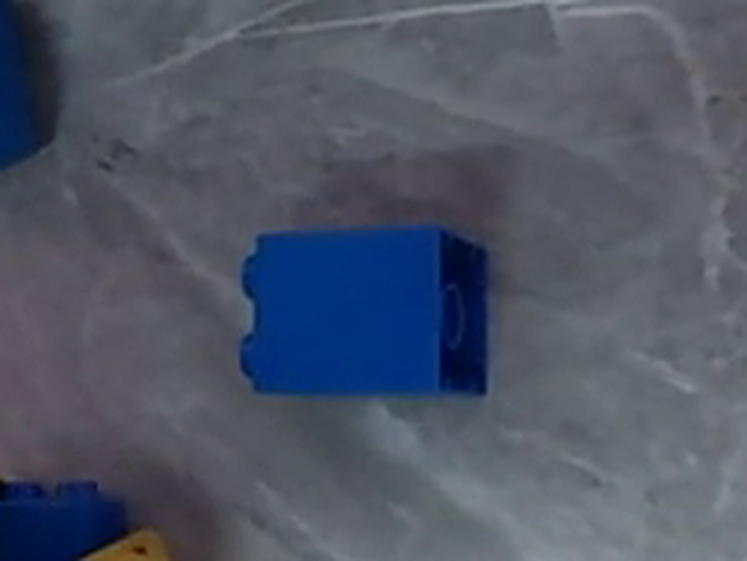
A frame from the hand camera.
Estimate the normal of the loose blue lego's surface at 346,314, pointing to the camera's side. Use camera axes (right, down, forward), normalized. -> [-0.36, -0.11, -0.92]
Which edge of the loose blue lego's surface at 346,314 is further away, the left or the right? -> Left.
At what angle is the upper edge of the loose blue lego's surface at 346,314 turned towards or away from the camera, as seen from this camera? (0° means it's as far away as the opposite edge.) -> 5 degrees away.
